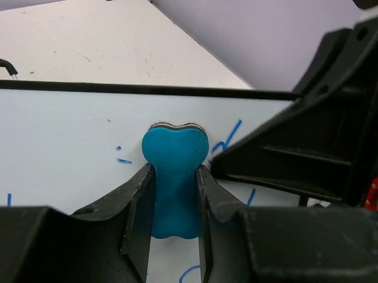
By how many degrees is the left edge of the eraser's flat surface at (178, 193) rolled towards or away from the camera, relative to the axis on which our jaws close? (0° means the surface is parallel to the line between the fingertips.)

0°

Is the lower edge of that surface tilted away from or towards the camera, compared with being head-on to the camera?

away

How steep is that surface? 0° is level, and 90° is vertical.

47°

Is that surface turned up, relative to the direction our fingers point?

yes

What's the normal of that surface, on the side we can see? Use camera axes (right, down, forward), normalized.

(0.01, 0.22, -0.97)

